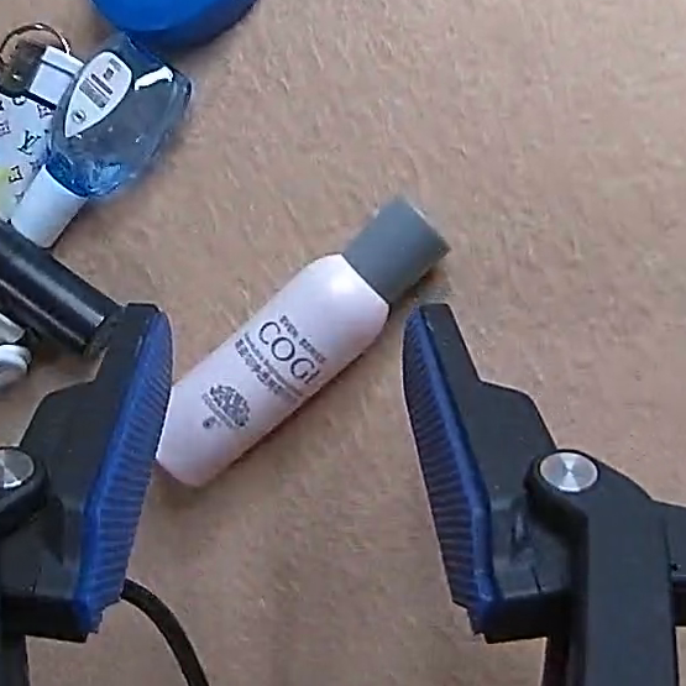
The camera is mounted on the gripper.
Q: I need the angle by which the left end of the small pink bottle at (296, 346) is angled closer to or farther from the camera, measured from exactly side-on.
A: farther from the camera by 6°
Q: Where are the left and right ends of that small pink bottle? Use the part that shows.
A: (162, 468) and (425, 218)
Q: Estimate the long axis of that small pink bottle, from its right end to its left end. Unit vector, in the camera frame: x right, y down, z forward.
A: [-0.71, 0.70, 0.05]
